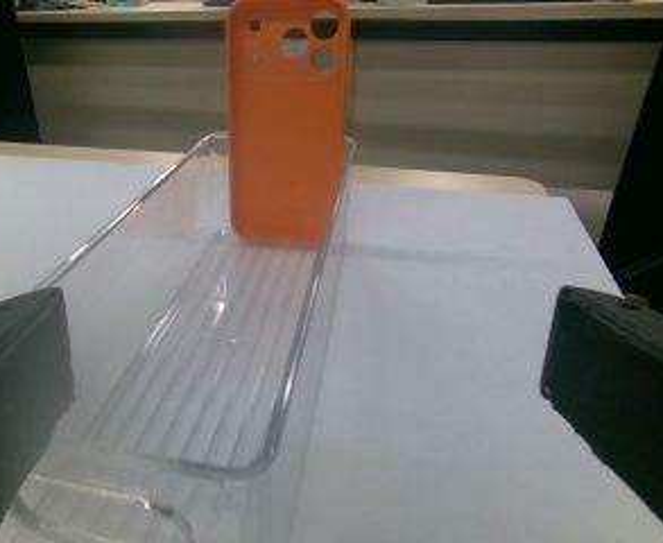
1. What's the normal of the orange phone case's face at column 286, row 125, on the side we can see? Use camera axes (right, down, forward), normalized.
x=-0.06, y=0.34, z=-0.94
